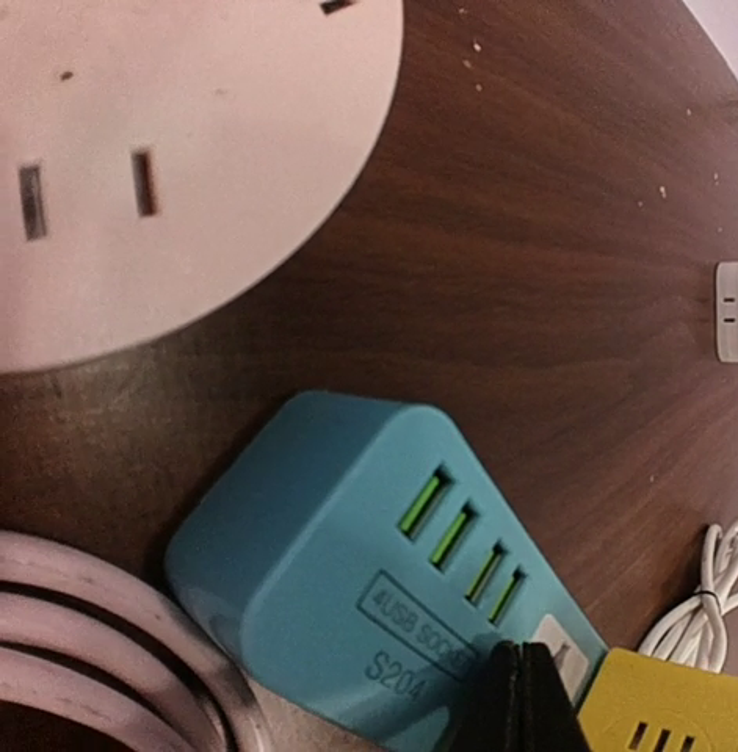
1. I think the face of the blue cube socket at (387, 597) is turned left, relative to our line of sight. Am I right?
No
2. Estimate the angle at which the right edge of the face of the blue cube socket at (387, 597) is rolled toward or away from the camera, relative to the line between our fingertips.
54° away
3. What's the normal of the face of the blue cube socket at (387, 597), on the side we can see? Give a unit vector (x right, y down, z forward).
x=0.61, y=0.02, z=-0.79
